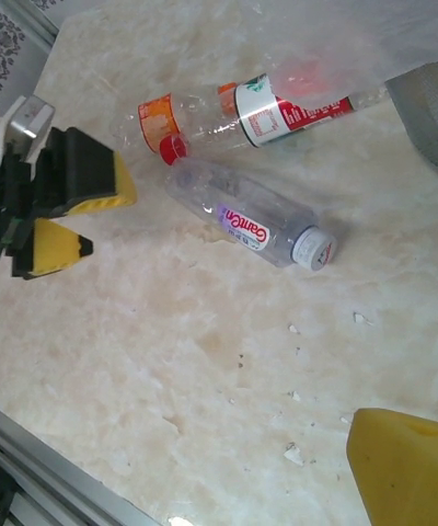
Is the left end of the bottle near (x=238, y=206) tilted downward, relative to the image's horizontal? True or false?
False
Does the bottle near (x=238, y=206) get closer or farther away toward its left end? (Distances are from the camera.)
Farther away
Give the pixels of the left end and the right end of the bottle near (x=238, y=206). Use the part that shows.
(x=153, y=155) and (x=328, y=261)
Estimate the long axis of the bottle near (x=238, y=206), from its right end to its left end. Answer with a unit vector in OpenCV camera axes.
[-0.60, -0.49, 0.63]
